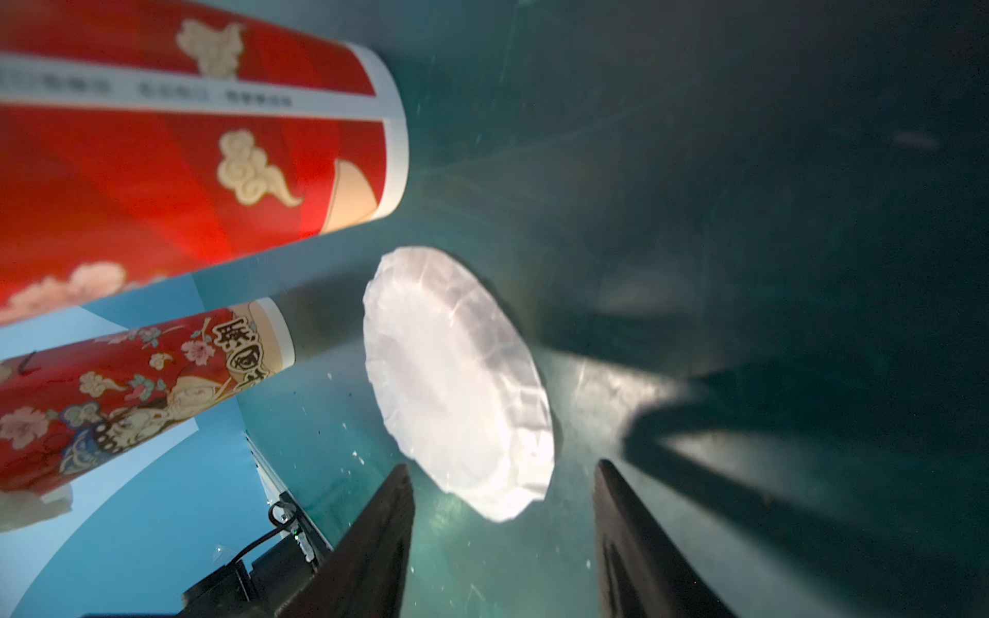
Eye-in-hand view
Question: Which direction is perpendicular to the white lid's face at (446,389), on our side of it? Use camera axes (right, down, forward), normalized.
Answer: x=-0.64, y=0.30, z=-0.71

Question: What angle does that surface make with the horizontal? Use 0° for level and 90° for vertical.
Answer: 1 degree

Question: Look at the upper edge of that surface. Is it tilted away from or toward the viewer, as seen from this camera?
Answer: toward the viewer

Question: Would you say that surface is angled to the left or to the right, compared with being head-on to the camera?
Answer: to the left

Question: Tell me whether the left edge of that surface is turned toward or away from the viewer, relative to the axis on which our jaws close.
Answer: away from the viewer

